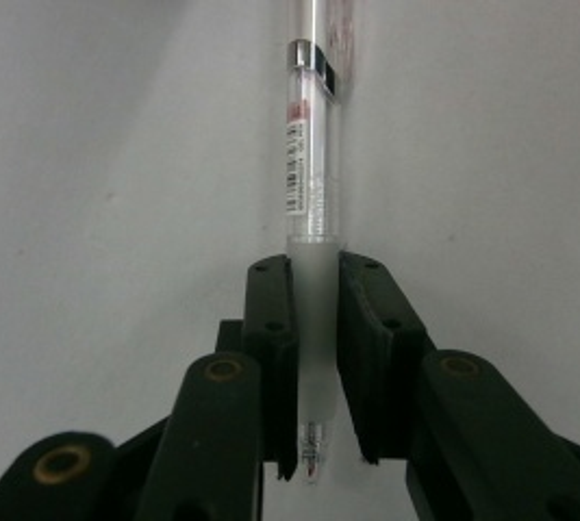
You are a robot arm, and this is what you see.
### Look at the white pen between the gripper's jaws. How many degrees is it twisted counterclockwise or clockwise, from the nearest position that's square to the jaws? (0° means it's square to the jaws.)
Counterclockwise by 1 deg.

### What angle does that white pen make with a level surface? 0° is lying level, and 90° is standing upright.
6 deg.

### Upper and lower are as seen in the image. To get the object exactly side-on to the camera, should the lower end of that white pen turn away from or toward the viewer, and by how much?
Turn it toward the viewer by 5 deg.

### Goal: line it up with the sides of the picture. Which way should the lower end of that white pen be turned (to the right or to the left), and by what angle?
Turn it to the left by 1 deg.

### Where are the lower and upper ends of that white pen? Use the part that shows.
[318, 481] and [310, 0]

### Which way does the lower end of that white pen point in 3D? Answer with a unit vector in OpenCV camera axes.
[0.02, 0.99, 0.10]

